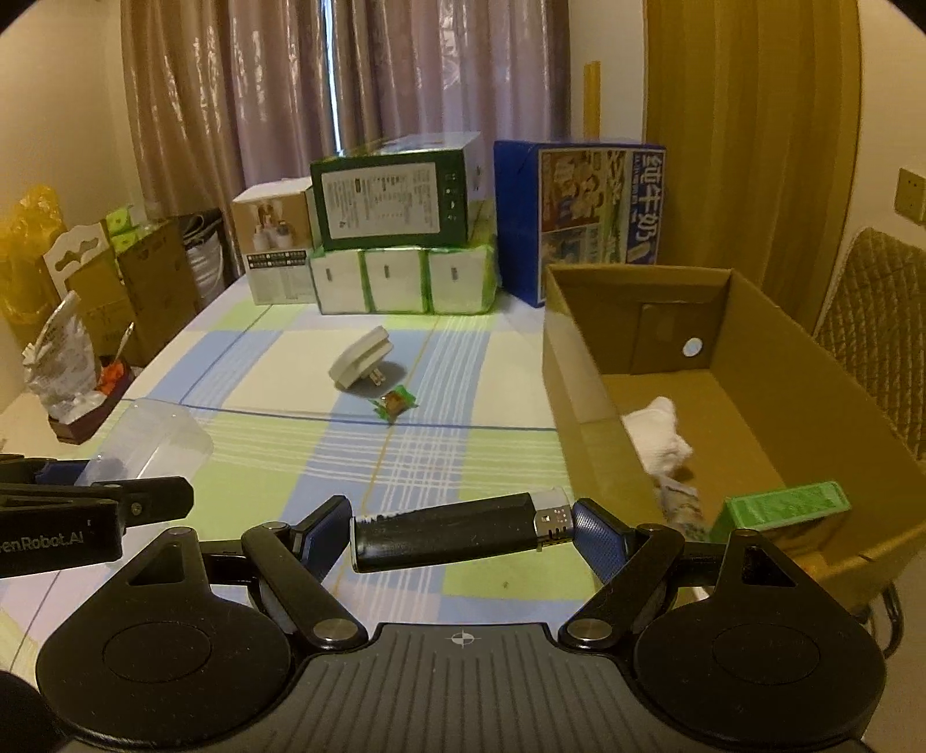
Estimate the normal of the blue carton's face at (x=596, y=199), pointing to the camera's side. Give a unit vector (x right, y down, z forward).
x=0.50, y=0.47, z=-0.72
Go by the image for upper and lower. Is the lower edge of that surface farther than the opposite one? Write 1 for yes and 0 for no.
1
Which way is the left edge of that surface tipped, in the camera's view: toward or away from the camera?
toward the camera
